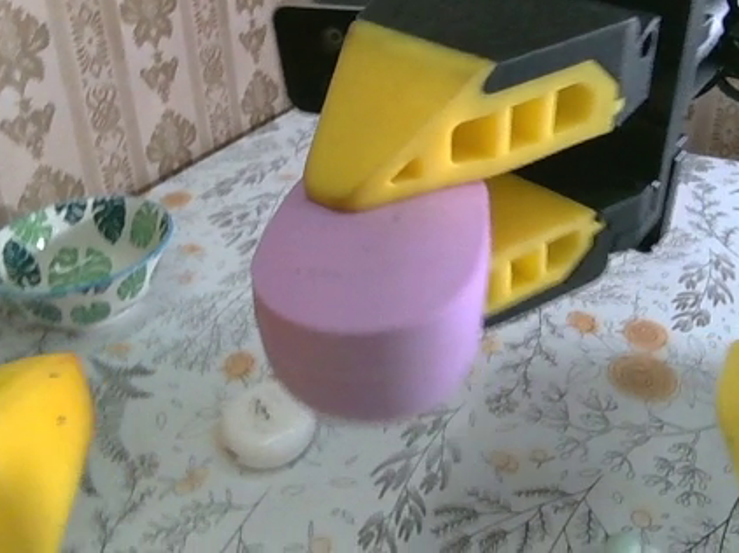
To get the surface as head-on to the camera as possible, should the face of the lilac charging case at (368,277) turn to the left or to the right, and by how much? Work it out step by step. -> Normal (right, down, forward): x=-0.05, y=-0.71, z=-0.70
Result: turn it to the right by 4°
